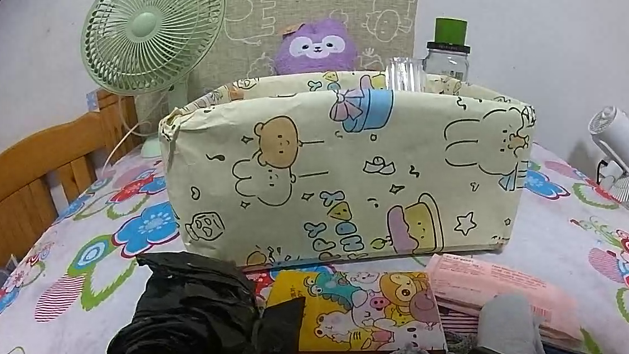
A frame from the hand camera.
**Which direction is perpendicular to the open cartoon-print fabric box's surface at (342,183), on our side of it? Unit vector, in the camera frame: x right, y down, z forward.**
x=0.05, y=0.39, z=-0.92

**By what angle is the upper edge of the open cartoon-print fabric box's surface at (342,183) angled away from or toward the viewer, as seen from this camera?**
toward by 25 degrees

